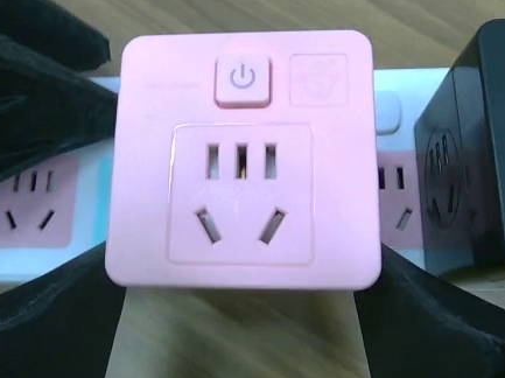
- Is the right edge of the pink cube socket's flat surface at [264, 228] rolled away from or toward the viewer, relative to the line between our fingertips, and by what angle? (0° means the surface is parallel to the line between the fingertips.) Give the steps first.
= Normal (right, down, forward): x=-0.11, y=-0.21, z=-0.97
Line between the fingertips: x=1.00, y=-0.01, z=-0.01
Result: toward the viewer by 5°
